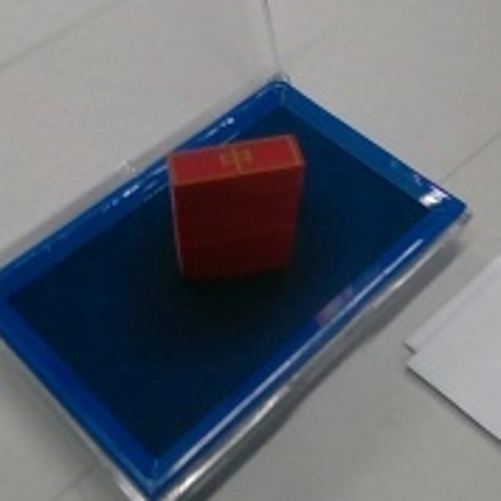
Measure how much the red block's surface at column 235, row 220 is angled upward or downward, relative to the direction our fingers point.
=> 43° downward.
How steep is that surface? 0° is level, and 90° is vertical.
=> 89°.
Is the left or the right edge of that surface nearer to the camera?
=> The left edge.
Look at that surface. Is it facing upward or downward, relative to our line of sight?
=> Downward.
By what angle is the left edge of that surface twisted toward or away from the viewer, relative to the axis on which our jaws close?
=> 11° toward the viewer.
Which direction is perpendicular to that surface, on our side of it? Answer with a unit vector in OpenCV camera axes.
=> [0.20, 0.78, -0.59]
